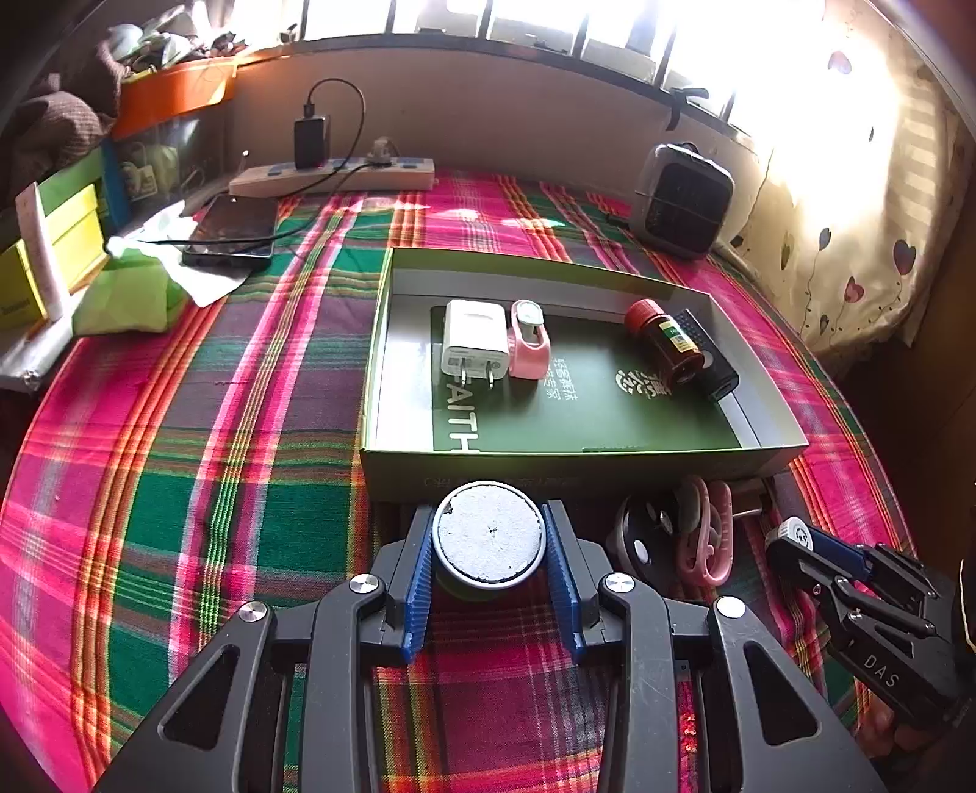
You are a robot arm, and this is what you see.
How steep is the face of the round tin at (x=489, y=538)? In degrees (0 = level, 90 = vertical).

3°

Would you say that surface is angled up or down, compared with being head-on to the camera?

up

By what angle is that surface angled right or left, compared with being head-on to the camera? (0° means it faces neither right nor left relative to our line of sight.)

right by 10°

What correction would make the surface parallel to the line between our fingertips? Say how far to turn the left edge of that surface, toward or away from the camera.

turn it away from the camera by 8°

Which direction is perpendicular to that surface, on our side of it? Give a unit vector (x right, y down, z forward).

(0.16, -0.70, -0.70)

